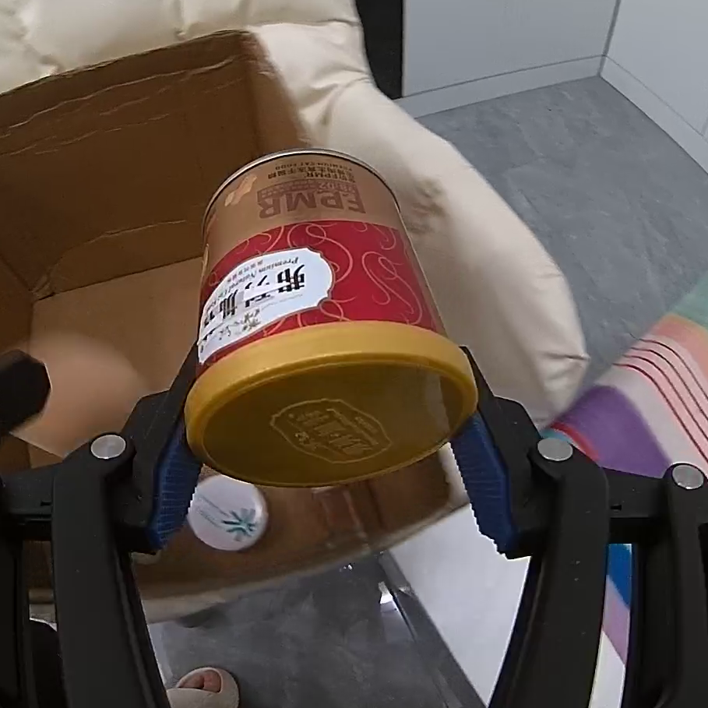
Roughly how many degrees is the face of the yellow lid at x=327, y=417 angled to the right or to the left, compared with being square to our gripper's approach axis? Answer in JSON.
{"direction": "right", "degrees": 9}
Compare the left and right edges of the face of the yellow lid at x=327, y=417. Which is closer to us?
the left edge
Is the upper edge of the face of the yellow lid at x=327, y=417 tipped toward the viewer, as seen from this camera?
yes
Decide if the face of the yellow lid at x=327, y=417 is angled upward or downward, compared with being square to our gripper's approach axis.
down
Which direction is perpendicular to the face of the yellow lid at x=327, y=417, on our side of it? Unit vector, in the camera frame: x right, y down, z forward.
[0.18, 0.79, -0.59]
